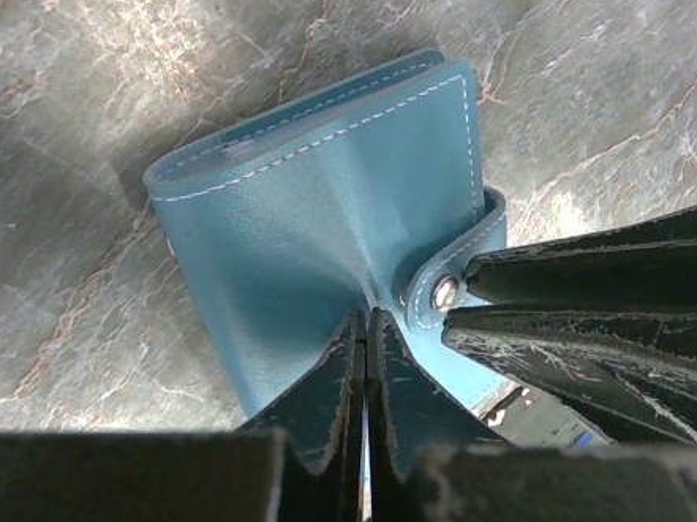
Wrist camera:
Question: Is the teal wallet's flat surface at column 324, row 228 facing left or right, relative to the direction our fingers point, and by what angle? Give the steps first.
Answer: Normal (right, down, forward): x=0.51, y=0.41, z=-0.76
Fingers: x=0.02, y=-0.78, z=0.63
Result: 35° right

